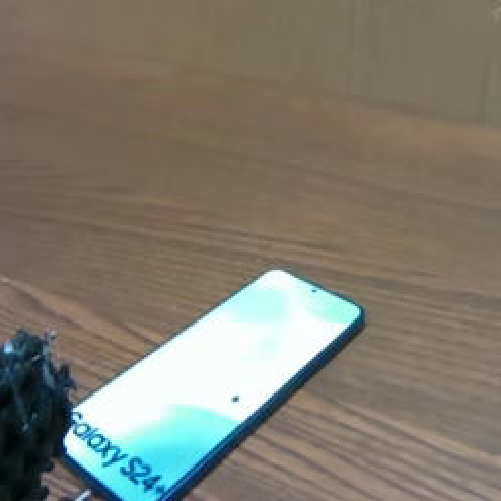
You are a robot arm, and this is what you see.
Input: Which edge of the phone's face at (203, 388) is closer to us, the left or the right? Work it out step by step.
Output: Normal (right, down, forward): [-0.08, -0.82, -0.56]
Result: the right edge
